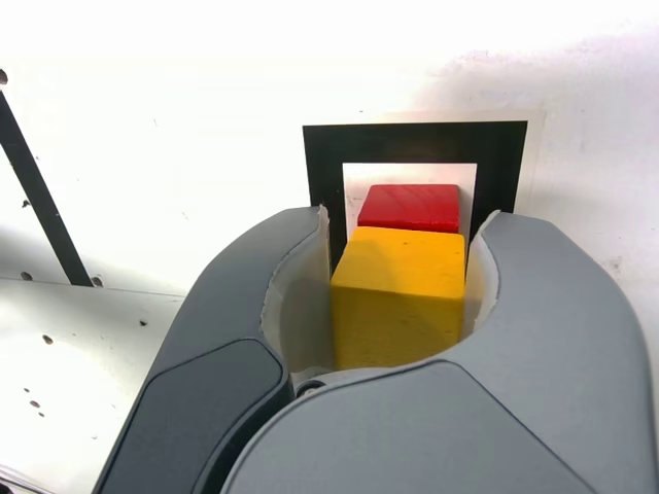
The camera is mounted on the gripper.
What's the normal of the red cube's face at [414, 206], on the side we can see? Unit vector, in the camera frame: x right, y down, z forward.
(-0.08, -0.87, -0.48)
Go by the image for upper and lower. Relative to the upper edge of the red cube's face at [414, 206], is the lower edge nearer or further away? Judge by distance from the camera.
Nearer.
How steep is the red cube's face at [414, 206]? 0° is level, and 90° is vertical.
89°.
